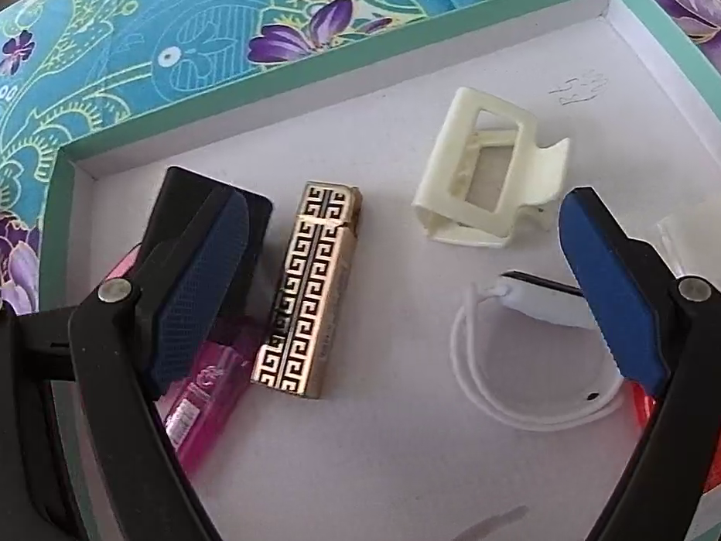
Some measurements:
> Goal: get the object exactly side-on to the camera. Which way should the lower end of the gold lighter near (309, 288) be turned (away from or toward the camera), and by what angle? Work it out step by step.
Ends: lower (288, 394); upper (333, 180)
Axis, upper to lower (right, down, forward): (-0.17, 0.96, -0.24)
Result: turn it away from the camera by 11°
